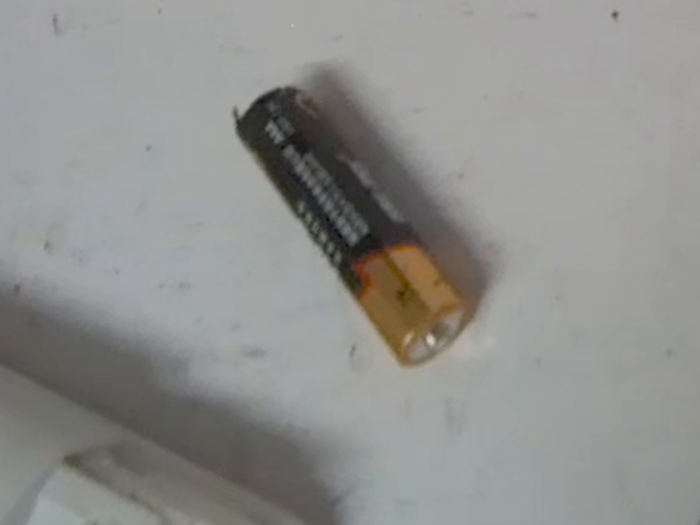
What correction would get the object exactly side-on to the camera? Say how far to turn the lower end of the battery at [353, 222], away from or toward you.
turn it away from me by 30°
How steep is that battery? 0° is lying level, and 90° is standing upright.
2°
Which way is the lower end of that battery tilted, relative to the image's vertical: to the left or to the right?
right
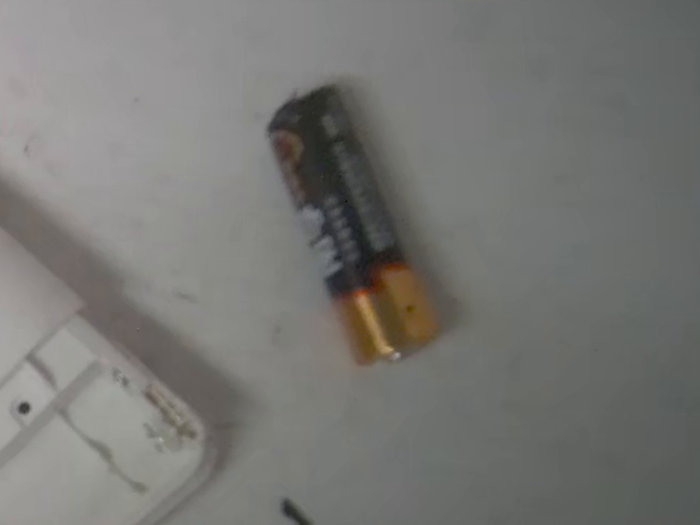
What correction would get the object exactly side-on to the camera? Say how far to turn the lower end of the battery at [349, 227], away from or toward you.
turn it away from me by 13°
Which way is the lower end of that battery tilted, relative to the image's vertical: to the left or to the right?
right
